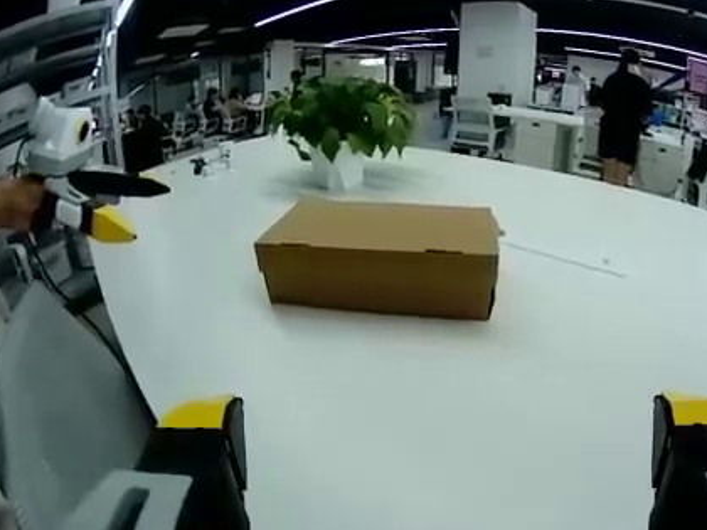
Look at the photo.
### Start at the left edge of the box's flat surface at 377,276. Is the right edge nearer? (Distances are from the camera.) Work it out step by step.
Normal (right, down, forward): x=-0.27, y=0.51, z=-0.81
Result: Yes

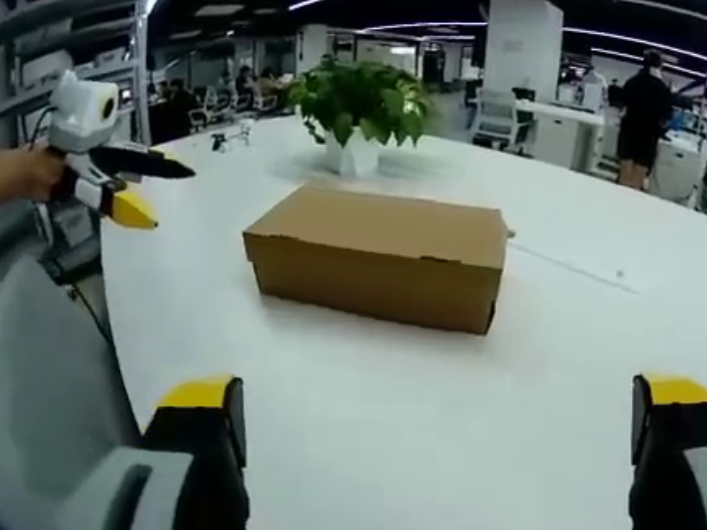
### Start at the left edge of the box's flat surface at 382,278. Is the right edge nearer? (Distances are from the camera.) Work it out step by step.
Normal (right, down, forward): x=-0.36, y=0.53, z=-0.77
Result: Yes

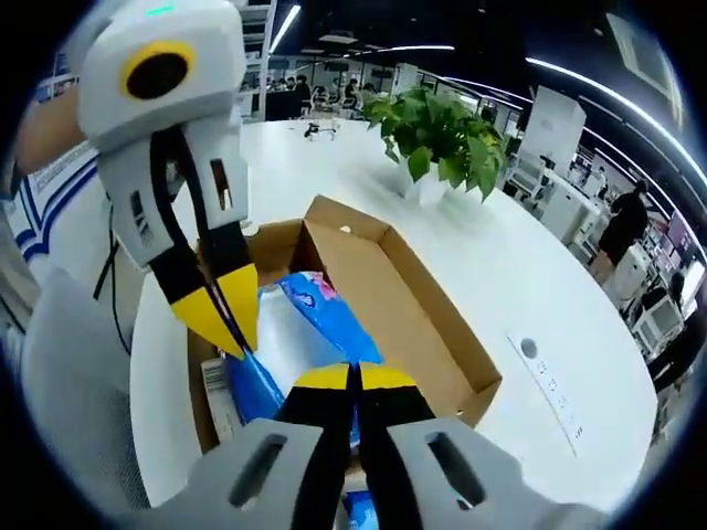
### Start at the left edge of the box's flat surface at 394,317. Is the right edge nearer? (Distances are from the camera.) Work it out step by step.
Normal (right, down, forward): x=0.56, y=-0.70, z=-0.44
Result: No

